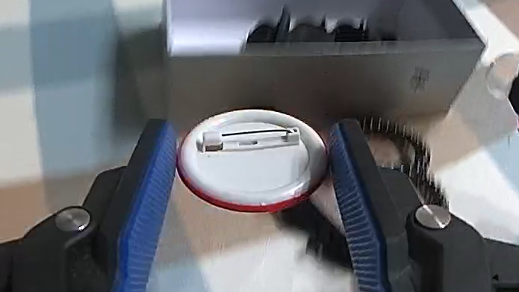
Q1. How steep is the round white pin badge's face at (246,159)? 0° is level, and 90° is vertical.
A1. 9°.

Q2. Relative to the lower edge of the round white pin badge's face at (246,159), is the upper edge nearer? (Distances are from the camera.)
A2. No.

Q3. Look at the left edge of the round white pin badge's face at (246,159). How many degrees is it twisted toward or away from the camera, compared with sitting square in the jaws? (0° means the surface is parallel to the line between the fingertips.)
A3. 1° away.

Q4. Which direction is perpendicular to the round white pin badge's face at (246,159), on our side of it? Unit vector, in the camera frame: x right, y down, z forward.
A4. (0.01, -0.62, -0.79)

